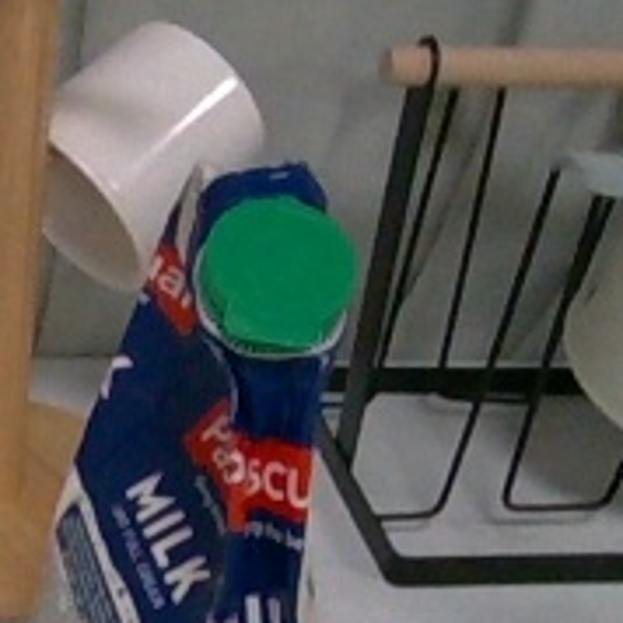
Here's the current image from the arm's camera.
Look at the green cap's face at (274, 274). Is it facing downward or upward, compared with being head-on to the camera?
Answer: up
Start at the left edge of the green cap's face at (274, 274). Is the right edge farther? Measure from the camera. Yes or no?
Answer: yes
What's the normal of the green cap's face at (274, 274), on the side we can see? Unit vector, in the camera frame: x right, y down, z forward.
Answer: [0.15, -0.50, -0.85]
